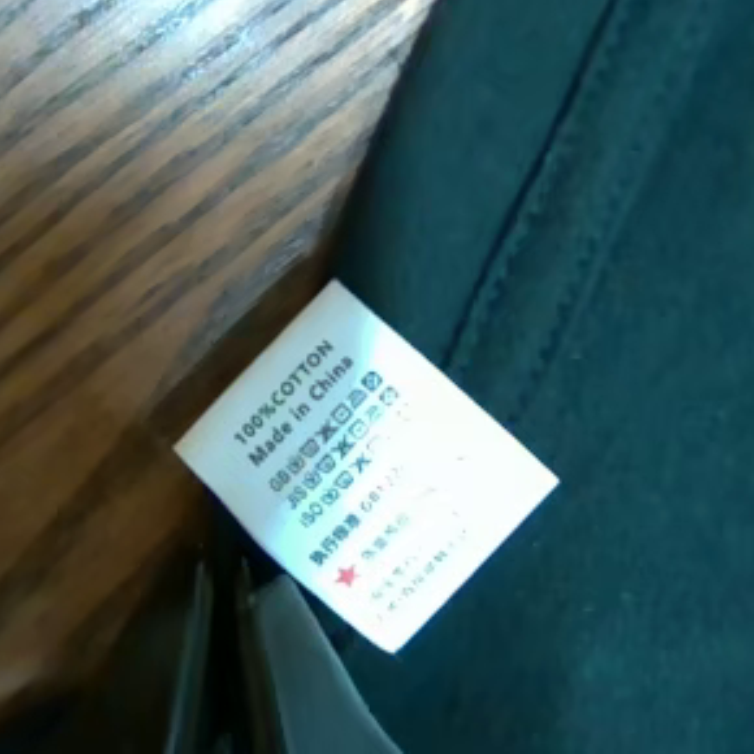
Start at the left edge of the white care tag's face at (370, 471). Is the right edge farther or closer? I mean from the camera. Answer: Farther
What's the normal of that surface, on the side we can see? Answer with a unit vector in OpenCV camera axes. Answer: (0.23, 0.15, -0.96)
